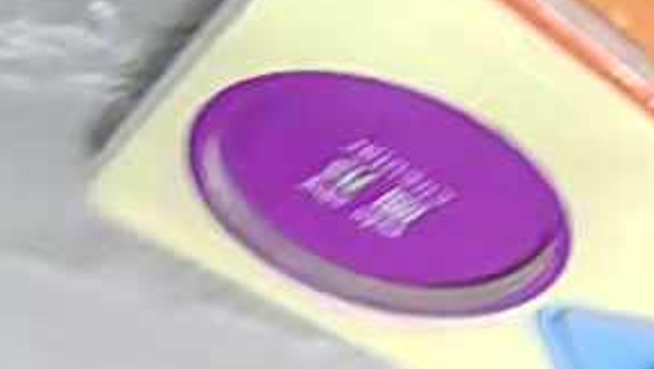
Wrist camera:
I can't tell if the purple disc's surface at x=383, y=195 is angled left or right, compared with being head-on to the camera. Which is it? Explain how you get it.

Normal (right, down, forward): (-0.21, 0.80, -0.55)
Result: Left

